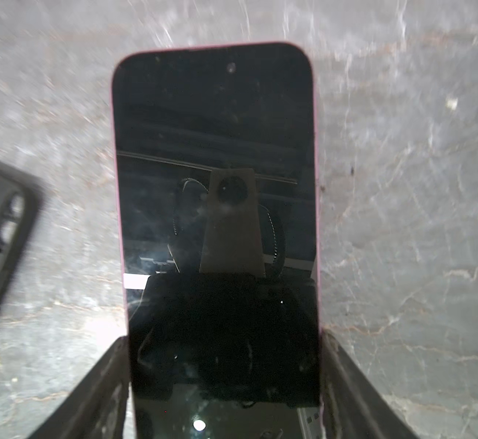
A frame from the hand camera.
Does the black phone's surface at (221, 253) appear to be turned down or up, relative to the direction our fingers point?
Up
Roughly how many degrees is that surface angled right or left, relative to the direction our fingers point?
3° left
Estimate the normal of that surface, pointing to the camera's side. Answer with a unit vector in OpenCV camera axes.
x=0.03, y=0.06, z=-1.00
